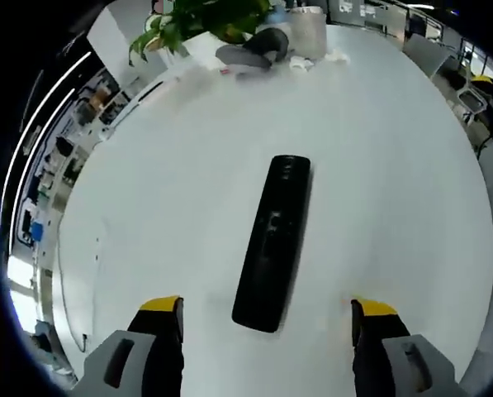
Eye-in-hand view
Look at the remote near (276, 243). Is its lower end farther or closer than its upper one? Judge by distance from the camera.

Closer

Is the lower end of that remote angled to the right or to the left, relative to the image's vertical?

Left

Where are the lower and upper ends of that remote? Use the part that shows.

(256, 330) and (294, 155)

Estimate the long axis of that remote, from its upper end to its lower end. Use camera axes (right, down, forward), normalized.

[-0.26, 0.89, -0.37]

